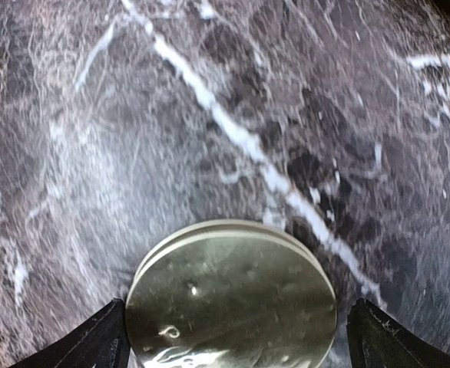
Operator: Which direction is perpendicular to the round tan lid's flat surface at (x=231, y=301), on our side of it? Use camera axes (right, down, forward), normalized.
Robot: (-0.04, 0.02, -1.00)
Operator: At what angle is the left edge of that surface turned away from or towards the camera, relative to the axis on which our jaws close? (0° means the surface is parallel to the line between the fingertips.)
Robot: 1 deg towards the camera
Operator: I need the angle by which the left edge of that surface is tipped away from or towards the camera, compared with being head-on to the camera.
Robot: 1 deg away from the camera
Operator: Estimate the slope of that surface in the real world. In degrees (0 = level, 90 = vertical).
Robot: 2 deg
